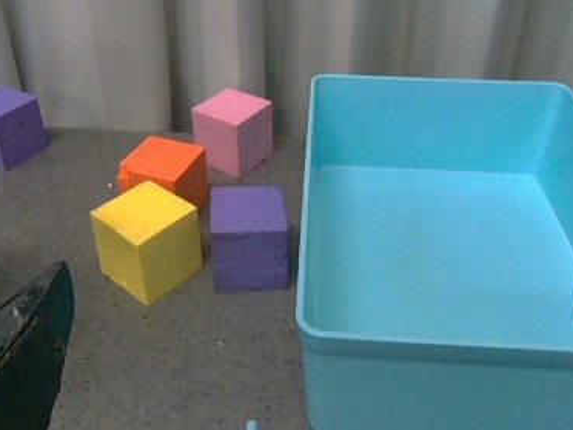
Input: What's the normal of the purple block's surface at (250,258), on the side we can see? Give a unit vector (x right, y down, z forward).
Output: (0.10, 0.62, -0.78)
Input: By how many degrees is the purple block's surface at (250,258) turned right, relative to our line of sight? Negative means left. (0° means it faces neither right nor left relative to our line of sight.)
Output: 4
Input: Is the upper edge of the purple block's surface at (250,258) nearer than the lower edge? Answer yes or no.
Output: yes
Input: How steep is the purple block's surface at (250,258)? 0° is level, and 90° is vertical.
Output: 89 degrees
